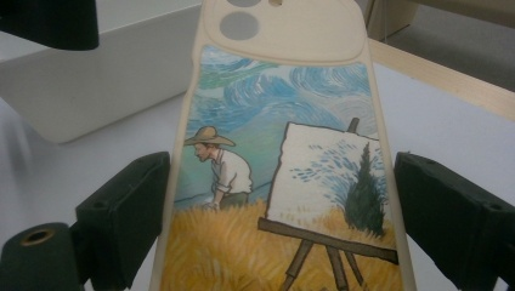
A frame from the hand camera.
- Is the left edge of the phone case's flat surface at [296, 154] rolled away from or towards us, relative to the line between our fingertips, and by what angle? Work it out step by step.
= Normal (right, down, forward): (0.02, -0.44, -0.90)
Line between the fingertips: (1.00, 0.01, 0.01)
Result: towards by 1 deg
